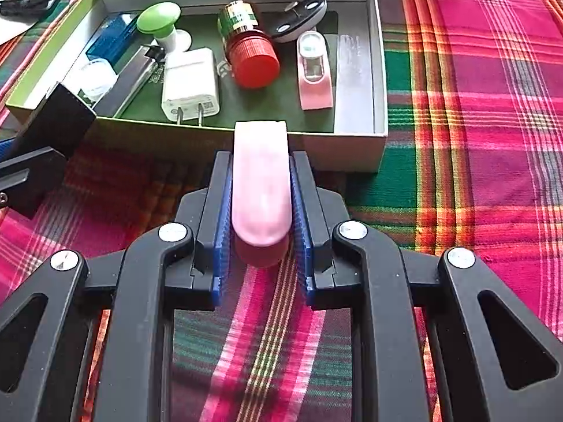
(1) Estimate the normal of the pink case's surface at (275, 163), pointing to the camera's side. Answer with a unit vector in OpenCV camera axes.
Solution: (0.03, -0.39, -0.92)
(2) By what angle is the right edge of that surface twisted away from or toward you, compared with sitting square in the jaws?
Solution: toward by 2 degrees
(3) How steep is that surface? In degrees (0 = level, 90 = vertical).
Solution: 8 degrees
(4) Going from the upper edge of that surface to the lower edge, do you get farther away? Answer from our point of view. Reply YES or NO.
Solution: NO
